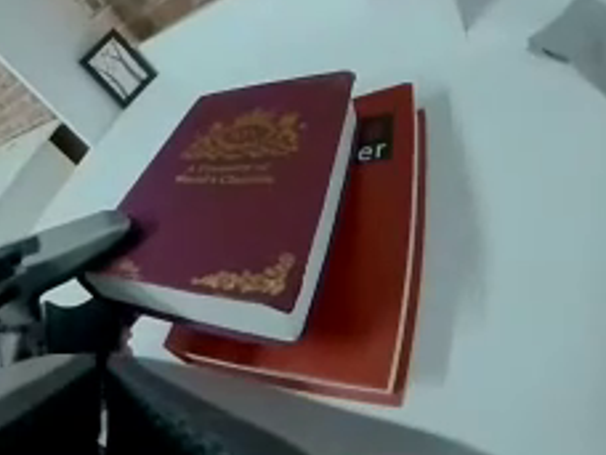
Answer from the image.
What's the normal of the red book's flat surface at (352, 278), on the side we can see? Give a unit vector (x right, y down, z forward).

x=-0.40, y=-0.55, z=-0.73

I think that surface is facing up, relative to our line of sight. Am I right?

Yes

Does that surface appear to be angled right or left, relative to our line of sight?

Left

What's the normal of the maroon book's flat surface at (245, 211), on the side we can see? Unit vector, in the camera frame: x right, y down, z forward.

x=-0.16, y=-0.67, z=-0.72

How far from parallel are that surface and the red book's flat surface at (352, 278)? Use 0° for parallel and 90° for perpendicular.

15 degrees

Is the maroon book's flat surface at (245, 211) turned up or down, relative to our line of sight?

Up

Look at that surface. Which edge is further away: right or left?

The left edge

